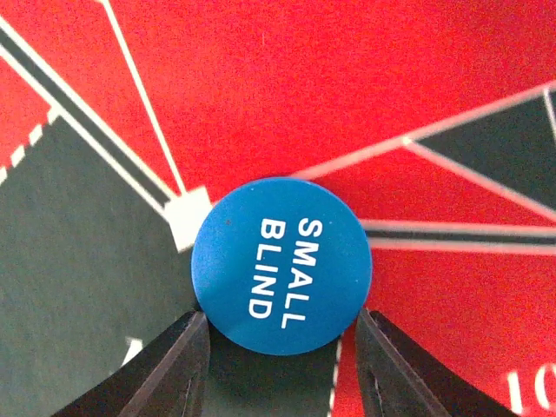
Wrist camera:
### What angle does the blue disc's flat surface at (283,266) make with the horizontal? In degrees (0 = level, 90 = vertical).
2 degrees.

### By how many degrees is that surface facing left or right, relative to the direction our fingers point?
Right by 1 degree.

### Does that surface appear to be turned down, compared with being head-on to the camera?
Yes.

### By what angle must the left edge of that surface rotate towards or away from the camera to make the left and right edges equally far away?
Turn it away from the camera by 2 degrees.

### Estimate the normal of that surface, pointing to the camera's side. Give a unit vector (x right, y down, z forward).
(0.01, 0.10, -1.00)

